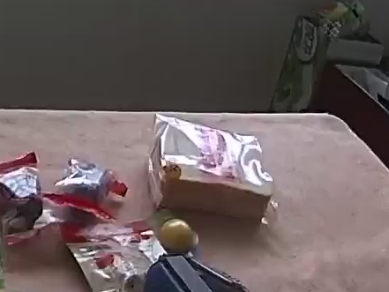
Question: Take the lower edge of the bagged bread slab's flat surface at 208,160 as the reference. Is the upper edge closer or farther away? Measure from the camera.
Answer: farther away

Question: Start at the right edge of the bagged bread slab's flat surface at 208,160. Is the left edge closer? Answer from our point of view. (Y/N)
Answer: Y

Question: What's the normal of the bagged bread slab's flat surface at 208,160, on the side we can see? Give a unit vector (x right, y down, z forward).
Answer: [0.37, -0.71, -0.60]

